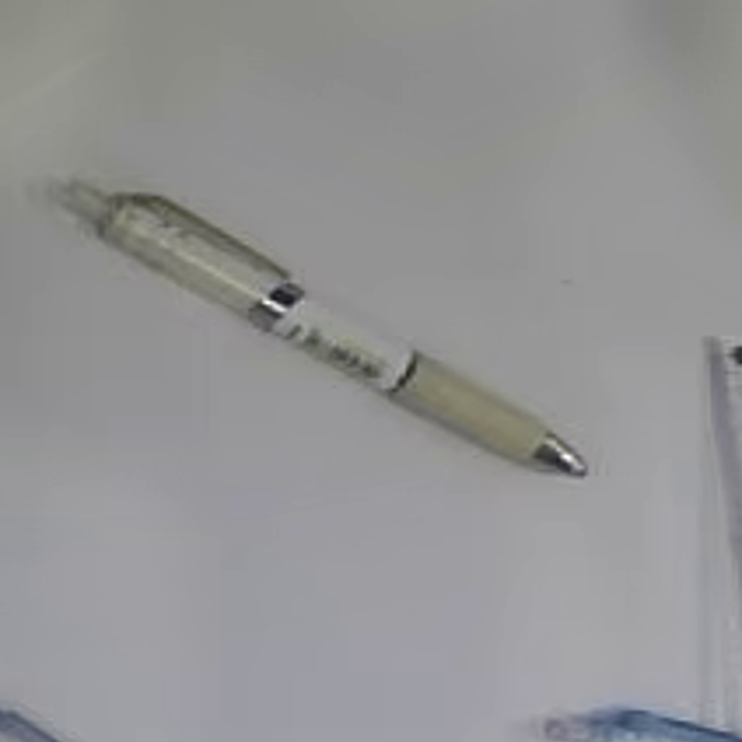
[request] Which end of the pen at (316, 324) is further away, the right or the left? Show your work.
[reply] Ends: right (584, 476); left (60, 179)
Axis, left to right (right, down, forward): (0.82, 0.50, 0.26)
Result: Right
